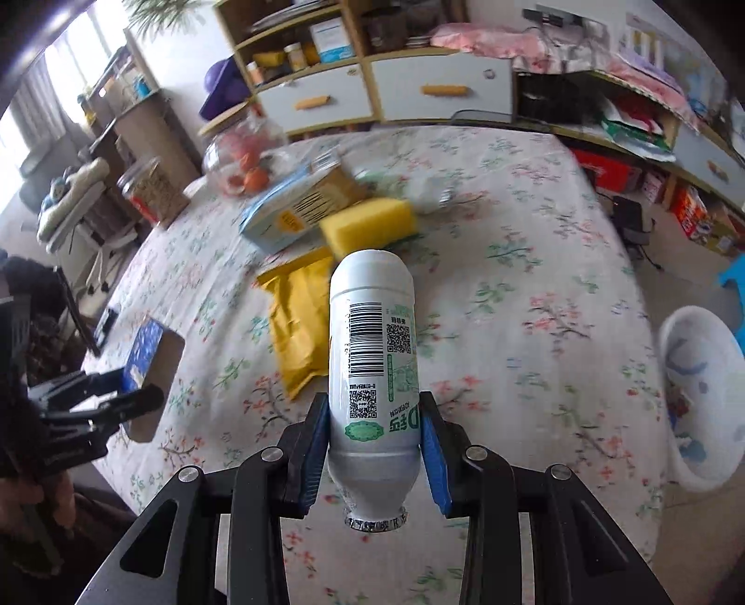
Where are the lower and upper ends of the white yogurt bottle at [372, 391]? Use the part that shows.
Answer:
[375, 531] and [369, 250]
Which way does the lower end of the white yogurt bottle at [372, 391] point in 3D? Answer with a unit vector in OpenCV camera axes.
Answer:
[0.02, 0.93, -0.36]
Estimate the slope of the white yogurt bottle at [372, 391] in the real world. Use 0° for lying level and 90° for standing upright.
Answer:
13 degrees
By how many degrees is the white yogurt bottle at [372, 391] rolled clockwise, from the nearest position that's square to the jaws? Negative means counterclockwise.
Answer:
-2
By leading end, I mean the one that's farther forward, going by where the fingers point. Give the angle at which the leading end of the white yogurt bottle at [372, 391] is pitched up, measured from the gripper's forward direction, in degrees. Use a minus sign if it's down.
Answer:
59
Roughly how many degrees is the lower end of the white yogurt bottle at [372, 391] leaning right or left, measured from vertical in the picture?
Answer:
right by 1 degree
